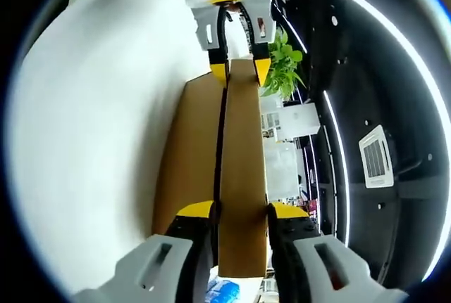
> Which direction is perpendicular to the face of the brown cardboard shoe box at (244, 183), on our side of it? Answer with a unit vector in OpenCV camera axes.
x=-0.15, y=-0.43, z=-0.89
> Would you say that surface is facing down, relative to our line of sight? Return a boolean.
False
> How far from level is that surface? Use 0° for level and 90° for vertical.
74°
